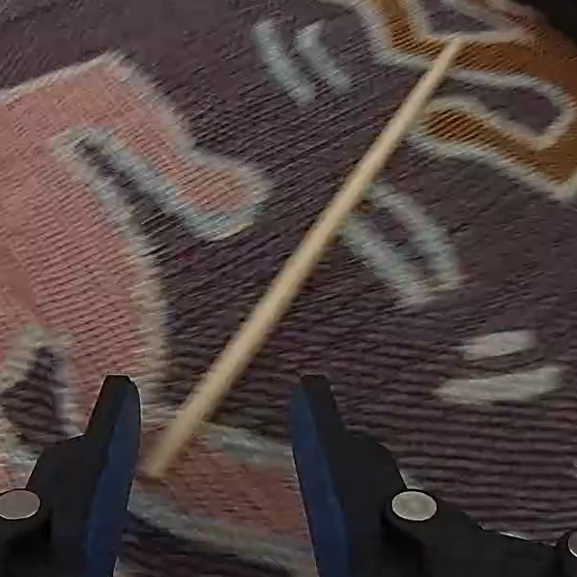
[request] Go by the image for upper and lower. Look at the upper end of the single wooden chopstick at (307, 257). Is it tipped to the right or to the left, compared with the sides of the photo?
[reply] right
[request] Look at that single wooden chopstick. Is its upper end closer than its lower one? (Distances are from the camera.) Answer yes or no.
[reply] no
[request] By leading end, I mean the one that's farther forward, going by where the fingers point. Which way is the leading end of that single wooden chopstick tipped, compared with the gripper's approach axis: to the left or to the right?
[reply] right
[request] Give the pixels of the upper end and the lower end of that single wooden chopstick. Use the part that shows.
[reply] (460, 31) and (143, 477)
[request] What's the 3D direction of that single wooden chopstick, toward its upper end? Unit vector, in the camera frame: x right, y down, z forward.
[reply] [0.52, -0.72, 0.46]
